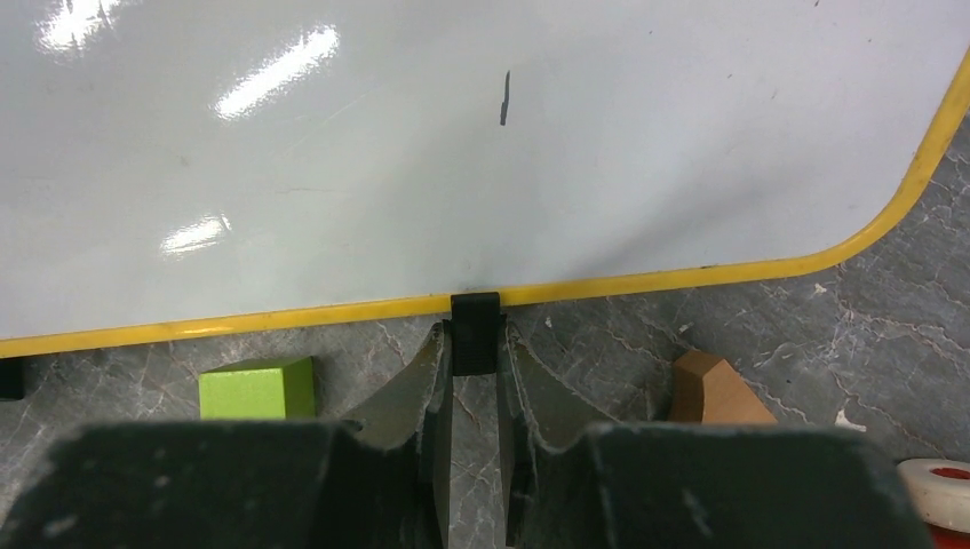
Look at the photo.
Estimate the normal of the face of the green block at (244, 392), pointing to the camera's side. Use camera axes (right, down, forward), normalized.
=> x=0.01, y=-0.04, z=-1.00
